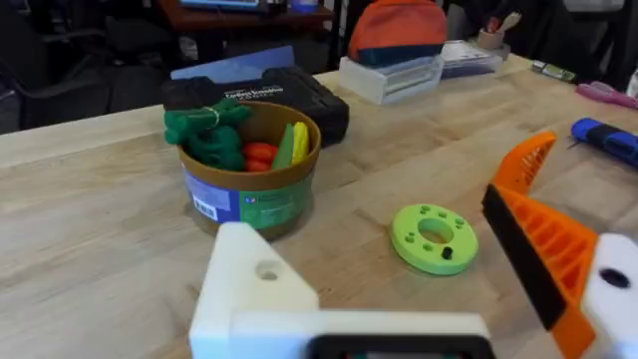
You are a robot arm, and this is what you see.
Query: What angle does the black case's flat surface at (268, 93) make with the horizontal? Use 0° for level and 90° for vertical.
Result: 1 degree
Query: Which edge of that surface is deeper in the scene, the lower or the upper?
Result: the upper edge
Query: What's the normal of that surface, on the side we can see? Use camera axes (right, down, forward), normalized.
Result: [0.09, -0.80, -0.60]
